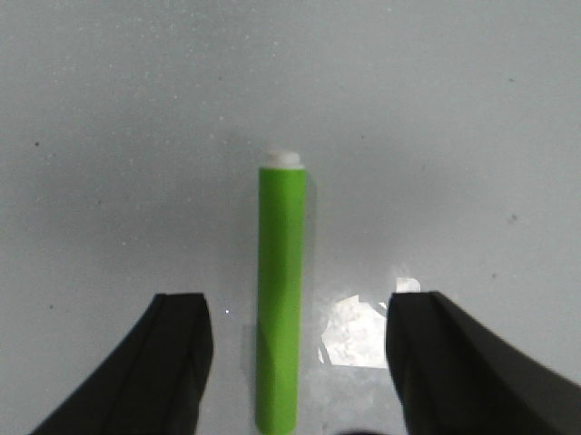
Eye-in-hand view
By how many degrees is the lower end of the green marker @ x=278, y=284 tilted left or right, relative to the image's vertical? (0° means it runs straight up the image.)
left by 2 degrees
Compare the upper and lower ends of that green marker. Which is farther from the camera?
the lower end
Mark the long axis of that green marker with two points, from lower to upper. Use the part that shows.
x=274, y=434 and x=282, y=151
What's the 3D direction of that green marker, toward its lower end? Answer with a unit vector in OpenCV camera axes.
(-0.03, 0.98, 0.20)
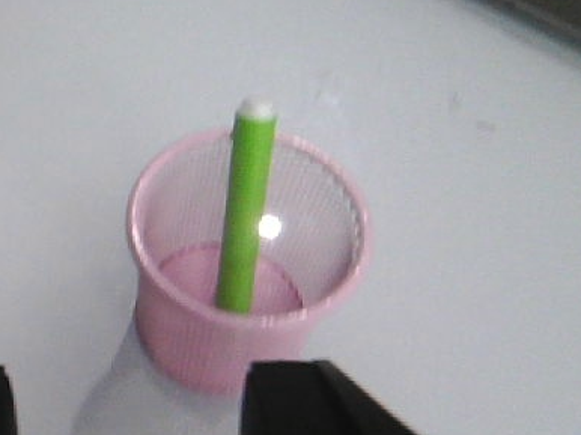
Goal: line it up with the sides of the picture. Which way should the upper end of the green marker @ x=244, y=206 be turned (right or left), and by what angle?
turn it left by 6 degrees
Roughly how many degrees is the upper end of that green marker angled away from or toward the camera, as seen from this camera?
toward the camera by 30 degrees
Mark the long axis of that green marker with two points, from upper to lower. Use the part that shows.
x=256, y=98 and x=232, y=311
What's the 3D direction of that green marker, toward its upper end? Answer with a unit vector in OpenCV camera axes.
(0.12, -0.86, -0.49)
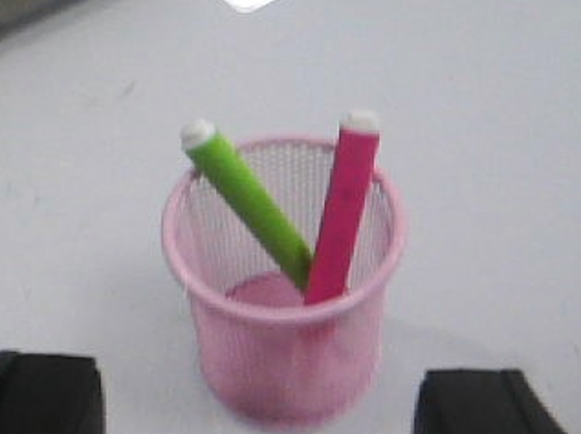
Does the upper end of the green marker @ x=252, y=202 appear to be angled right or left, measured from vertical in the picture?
left
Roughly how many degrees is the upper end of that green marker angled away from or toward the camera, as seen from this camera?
toward the camera by 37 degrees
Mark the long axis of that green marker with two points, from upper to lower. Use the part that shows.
x=188, y=124 and x=315, y=280
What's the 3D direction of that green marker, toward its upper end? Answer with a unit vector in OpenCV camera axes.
(-0.48, -0.61, -0.63)
